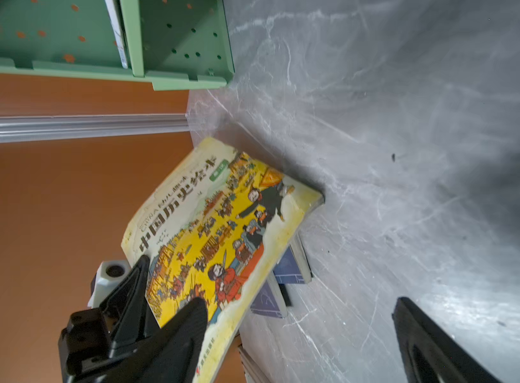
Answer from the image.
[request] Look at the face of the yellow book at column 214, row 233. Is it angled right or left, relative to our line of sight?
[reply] Left
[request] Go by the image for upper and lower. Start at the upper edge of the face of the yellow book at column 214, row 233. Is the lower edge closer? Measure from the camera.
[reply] Yes
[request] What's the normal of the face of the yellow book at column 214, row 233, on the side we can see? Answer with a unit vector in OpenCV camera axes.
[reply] x=-0.55, y=-0.42, z=-0.72
